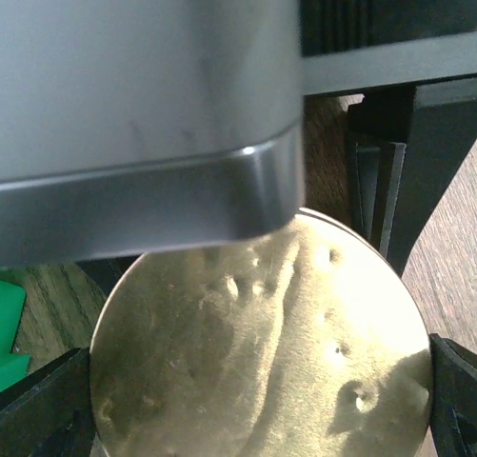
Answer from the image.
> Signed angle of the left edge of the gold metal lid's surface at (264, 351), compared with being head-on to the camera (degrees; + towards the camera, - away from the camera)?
-1
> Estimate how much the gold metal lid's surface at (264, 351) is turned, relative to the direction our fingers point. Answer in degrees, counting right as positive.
-2
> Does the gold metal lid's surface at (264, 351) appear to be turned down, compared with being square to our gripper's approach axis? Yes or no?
no
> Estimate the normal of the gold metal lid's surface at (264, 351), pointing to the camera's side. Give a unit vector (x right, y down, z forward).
[-0.09, -0.03, -1.00]
